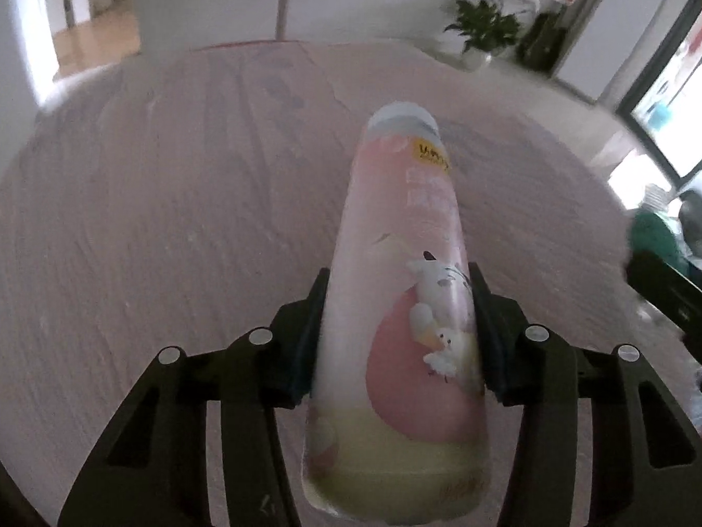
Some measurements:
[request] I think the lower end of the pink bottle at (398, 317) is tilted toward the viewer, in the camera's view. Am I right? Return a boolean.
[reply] true
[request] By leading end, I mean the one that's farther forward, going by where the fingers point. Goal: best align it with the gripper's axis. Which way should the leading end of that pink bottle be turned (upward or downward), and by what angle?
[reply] turn it 28 degrees down
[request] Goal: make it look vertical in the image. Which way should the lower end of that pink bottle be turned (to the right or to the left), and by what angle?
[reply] turn it 2 degrees right
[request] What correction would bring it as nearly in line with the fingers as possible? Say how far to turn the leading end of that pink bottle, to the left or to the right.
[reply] turn it 2 degrees left
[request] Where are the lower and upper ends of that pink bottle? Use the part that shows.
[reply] (390, 524) and (405, 102)
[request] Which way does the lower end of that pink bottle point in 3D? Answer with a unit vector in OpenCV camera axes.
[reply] [-0.13, 0.83, -0.55]
